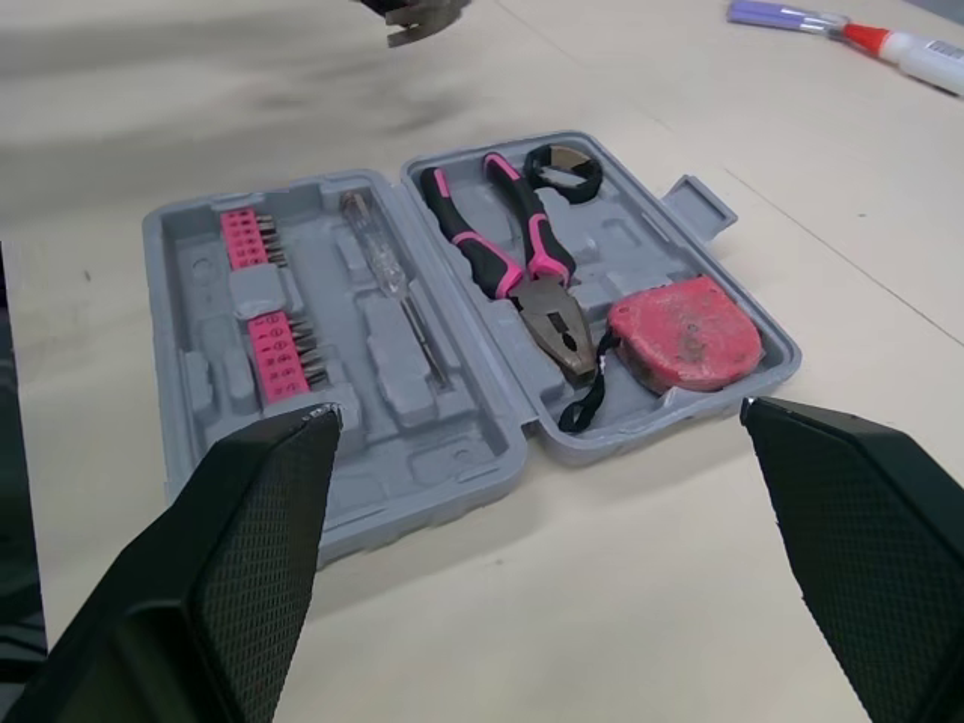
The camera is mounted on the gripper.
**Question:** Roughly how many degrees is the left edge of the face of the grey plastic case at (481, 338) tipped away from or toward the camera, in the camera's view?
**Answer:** 1° toward

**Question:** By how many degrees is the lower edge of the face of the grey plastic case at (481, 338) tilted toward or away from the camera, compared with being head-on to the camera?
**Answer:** 44° toward

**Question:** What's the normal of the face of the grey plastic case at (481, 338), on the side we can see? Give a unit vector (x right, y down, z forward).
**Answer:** (0.01, -0.67, -0.74)

